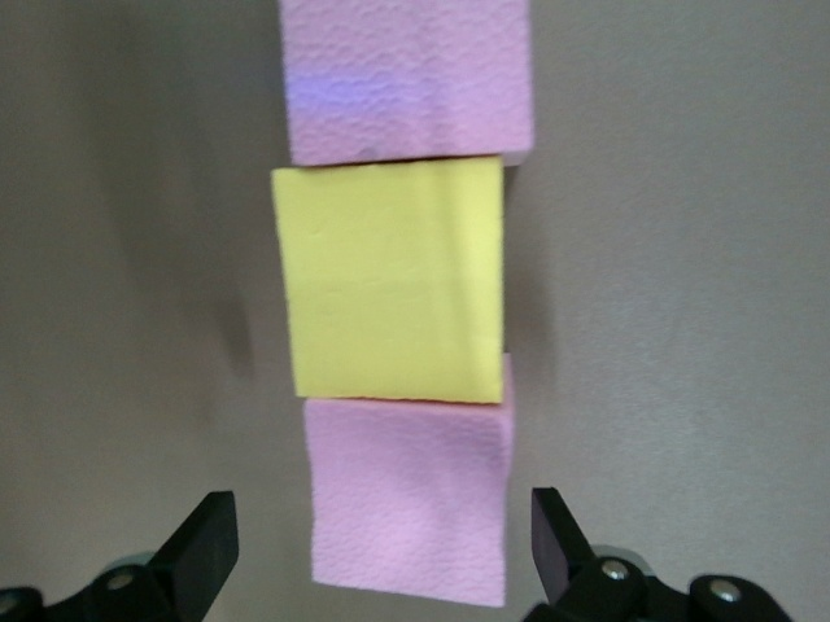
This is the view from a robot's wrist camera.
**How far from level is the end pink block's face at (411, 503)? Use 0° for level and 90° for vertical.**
3 degrees

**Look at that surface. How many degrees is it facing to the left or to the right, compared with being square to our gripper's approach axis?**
11 degrees left

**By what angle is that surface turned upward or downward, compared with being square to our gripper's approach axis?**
3 degrees down

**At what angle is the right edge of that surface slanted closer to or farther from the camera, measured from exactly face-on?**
13 degrees closer

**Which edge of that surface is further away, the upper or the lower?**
lower

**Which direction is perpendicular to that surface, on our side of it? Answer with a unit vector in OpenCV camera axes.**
(-0.18, 0.16, -0.97)

